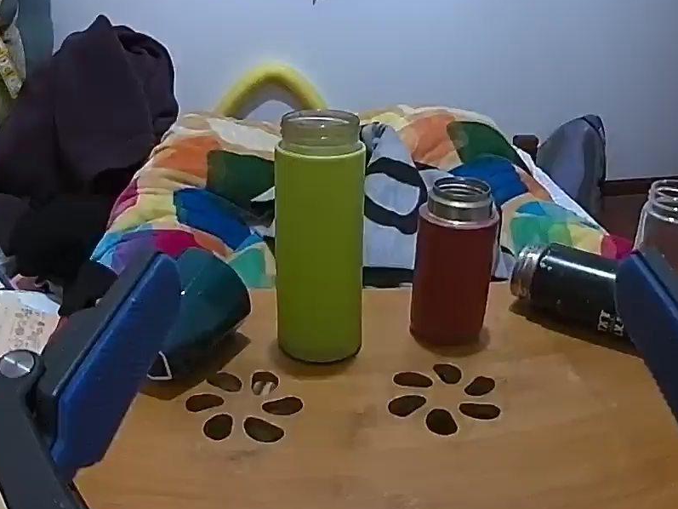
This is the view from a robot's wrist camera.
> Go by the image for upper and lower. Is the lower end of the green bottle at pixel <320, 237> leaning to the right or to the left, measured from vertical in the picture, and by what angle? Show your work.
Ends: lower <323, 363>; upper <319, 110>
Result: Right by 1 degree
